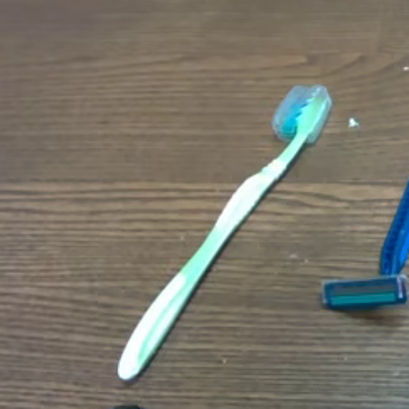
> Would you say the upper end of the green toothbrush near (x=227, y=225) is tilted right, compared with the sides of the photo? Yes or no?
Yes
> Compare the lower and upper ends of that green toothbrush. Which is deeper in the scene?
Upper
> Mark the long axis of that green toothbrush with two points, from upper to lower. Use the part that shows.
(x=327, y=89) and (x=118, y=376)
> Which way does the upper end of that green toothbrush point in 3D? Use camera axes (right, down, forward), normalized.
(0.53, -0.73, 0.43)
